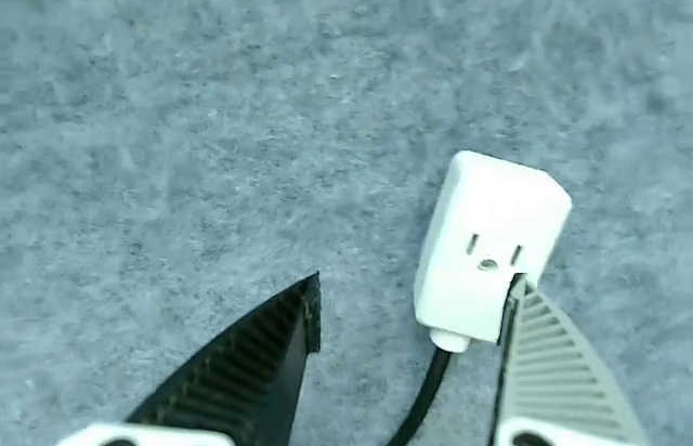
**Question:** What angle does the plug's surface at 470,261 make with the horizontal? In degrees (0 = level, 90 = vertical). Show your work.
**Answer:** Normal (right, down, forward): [-0.30, 0.34, -0.89]
Up: [0.00, 0.27, -0.96]
Result: 18°

